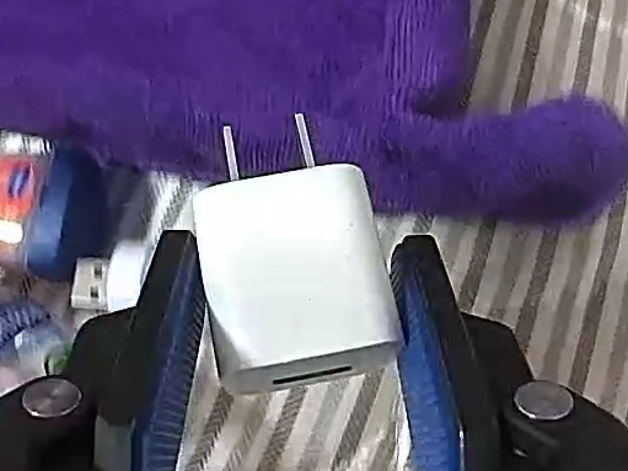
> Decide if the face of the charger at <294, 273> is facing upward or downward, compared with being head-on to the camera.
Up.
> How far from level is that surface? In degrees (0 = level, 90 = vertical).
8°.
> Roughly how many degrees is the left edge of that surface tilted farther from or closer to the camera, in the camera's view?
Farther by 7°.
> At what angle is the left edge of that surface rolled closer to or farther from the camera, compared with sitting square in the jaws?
Farther by 6°.
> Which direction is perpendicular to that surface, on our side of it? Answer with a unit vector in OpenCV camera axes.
[-0.09, -0.24, -0.97]
